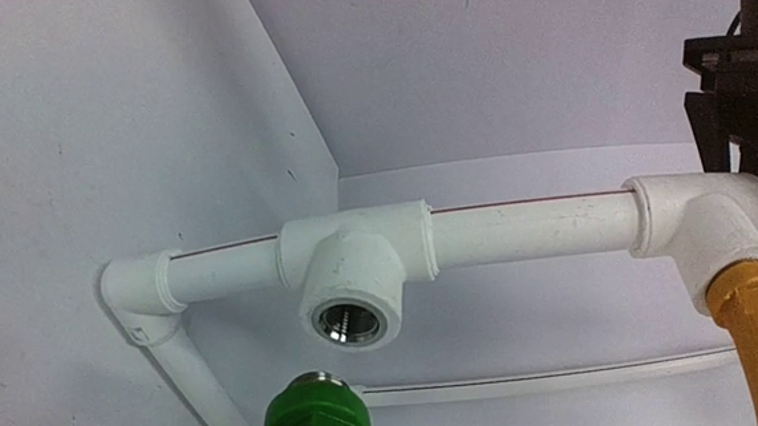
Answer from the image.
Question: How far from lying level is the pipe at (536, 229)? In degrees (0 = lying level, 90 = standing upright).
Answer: 88°.

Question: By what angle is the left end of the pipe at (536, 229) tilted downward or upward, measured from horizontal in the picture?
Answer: 7° downward.

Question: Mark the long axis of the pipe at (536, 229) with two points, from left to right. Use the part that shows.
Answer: (433, 241) and (639, 218)

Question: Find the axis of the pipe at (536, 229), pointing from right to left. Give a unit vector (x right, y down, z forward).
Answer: (-0.98, 0.15, 0.13)

